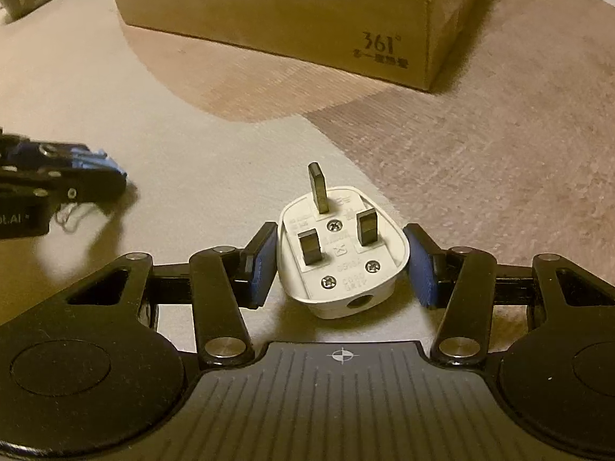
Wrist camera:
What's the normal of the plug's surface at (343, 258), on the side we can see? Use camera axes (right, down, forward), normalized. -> [-0.13, -0.57, -0.81]
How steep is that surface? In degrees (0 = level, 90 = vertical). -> 5°.
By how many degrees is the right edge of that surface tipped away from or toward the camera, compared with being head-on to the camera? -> Toward by 4°.
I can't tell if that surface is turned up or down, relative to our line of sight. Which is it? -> Up.
